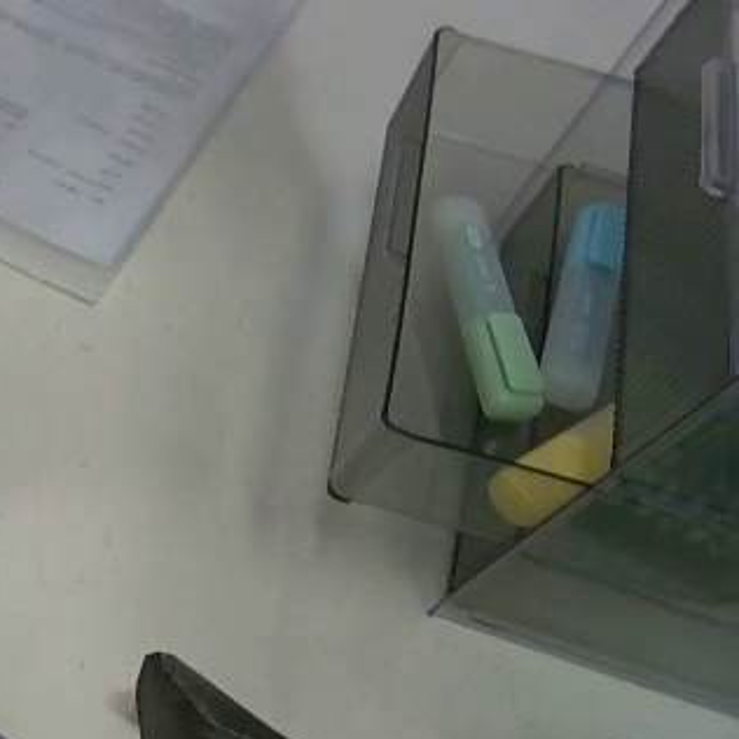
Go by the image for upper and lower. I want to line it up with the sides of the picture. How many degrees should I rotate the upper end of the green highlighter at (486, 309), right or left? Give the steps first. Ends: upper (451, 194); lower (520, 421)
Result: Turn it 17° right.
